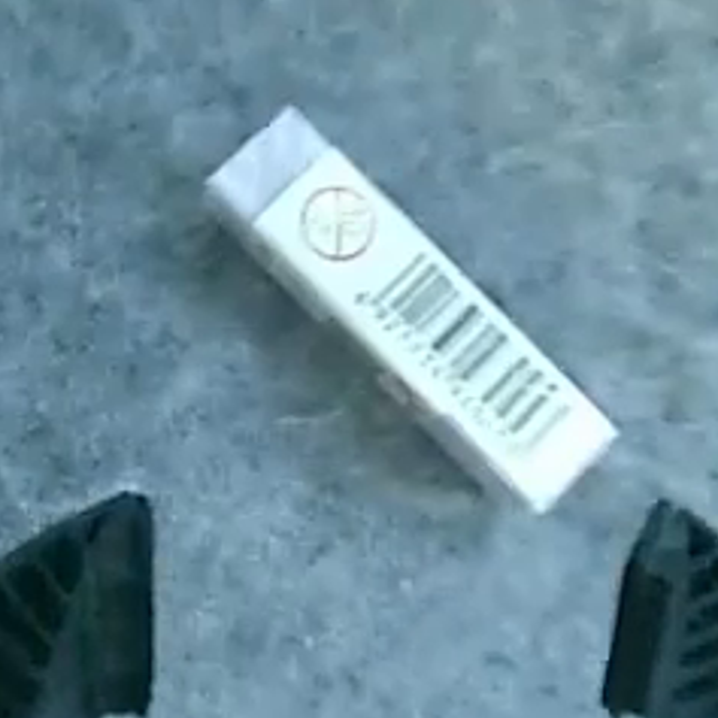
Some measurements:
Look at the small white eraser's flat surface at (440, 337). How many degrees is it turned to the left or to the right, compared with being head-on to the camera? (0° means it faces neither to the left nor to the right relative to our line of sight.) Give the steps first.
Normal (right, down, forward): x=0.12, y=-0.14, z=-0.98
Result: 10 degrees right
